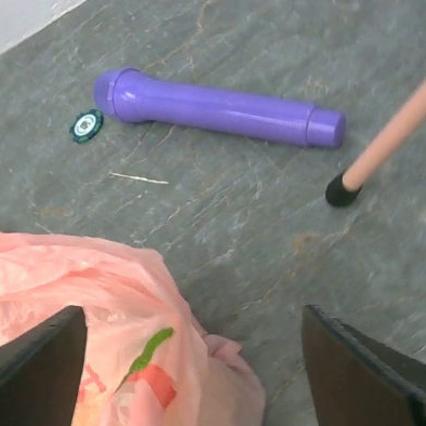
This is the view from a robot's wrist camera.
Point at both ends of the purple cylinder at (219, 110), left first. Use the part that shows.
(93, 89) and (344, 132)
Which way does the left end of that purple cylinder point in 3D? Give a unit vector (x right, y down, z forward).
x=-0.85, y=-0.25, z=0.47
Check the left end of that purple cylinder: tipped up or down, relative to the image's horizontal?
up
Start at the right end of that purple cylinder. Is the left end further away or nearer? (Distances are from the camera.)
further away
